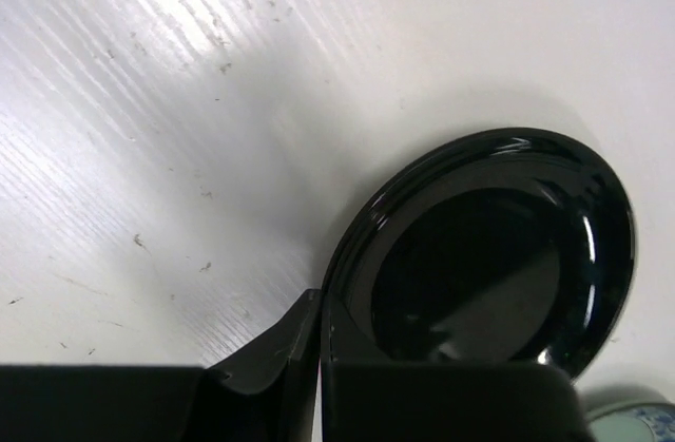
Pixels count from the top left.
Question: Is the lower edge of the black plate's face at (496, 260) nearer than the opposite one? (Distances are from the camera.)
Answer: No

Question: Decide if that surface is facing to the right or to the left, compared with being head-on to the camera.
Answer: Right

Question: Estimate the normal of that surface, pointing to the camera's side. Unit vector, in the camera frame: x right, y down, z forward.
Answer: (0.21, 0.30, -0.93)

